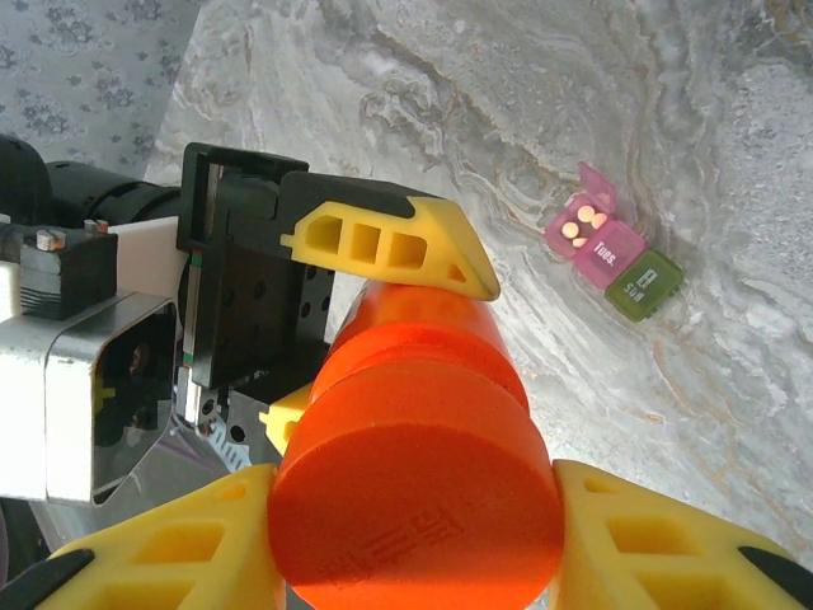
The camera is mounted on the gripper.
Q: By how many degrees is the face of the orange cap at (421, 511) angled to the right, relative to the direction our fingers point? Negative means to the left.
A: 0
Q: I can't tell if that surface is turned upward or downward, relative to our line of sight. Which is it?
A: down
